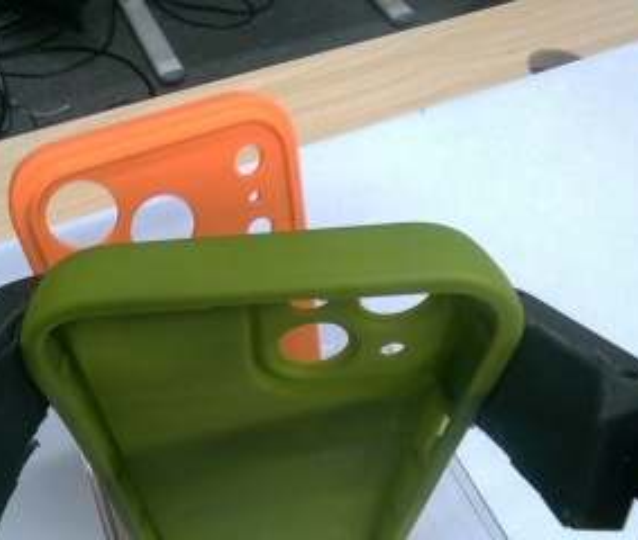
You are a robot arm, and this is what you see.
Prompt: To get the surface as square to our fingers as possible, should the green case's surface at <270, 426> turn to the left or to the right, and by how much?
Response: turn it to the left by 2°

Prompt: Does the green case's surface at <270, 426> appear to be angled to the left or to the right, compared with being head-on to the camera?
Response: to the right

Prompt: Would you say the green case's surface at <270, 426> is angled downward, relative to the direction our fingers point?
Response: yes

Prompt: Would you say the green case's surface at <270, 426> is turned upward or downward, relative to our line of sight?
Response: downward

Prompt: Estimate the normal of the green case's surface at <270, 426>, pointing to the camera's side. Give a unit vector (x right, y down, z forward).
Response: x=0.22, y=0.58, z=-0.79

